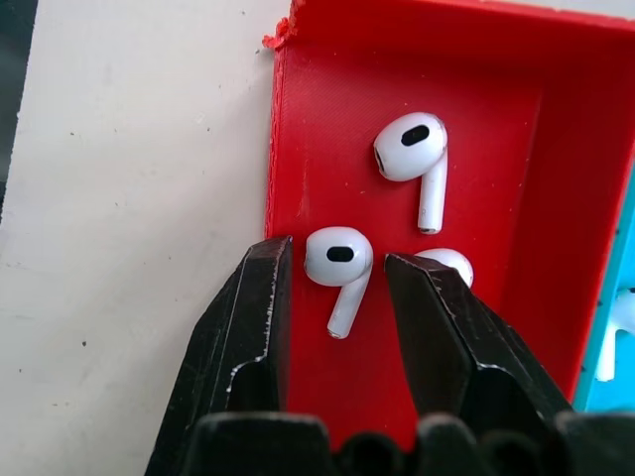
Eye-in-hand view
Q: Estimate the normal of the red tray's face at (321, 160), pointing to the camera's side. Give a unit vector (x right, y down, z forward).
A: [0.08, 0.22, -0.97]
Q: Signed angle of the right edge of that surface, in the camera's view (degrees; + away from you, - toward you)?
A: 5
